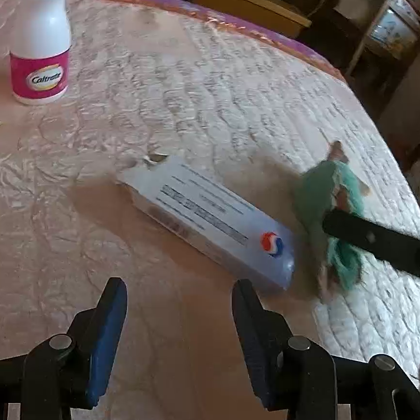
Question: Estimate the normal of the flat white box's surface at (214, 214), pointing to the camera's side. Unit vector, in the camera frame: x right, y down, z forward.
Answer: [0.40, -0.51, -0.77]

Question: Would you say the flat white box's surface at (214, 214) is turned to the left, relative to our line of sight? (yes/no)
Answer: no

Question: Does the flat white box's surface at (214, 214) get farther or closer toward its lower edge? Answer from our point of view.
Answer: closer

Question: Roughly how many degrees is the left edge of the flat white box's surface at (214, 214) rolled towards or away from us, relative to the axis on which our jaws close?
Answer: towards by 17°

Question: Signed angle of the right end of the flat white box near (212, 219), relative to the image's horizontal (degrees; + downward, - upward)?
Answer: 35

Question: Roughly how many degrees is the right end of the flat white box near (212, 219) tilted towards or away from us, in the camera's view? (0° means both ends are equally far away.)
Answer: away by 5°

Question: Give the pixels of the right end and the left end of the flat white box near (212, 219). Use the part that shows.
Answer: (295, 277) and (127, 161)

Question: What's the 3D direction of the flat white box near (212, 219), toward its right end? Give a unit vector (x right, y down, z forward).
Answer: [0.82, 0.57, 0.05]

